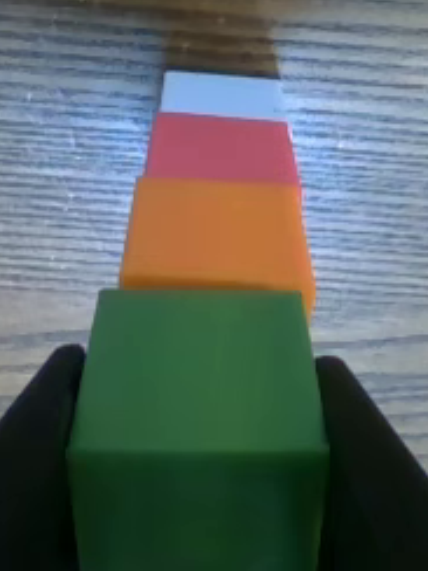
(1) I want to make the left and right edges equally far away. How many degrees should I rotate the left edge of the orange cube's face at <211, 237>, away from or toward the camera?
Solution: Turn it 7° away from the camera
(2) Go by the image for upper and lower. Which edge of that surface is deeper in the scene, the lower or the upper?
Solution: The upper edge
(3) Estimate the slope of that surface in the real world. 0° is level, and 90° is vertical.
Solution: 84°
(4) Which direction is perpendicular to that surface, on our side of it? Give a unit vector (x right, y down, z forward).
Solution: [0.07, -0.74, -0.67]
